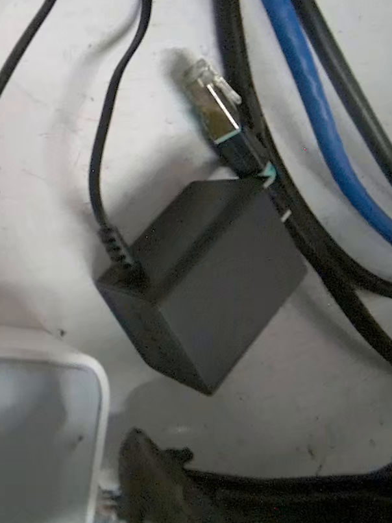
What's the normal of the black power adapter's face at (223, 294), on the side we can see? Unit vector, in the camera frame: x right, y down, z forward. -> (0.71, 0.11, -0.70)
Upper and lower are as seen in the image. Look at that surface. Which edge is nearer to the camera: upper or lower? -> Upper.
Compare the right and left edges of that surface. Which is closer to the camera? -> Left.
